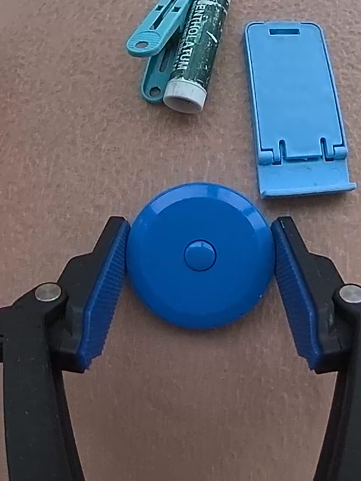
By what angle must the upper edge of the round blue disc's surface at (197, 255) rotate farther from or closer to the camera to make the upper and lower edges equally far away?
Turn it 4 degrees farther from the camera.

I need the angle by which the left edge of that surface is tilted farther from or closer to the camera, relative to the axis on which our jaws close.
0 degrees.

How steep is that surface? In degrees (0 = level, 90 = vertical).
4 degrees.

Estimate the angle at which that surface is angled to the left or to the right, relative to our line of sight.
0 degrees.

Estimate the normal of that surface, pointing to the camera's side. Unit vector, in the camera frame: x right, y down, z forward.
(-0.04, 0.02, -1.00)

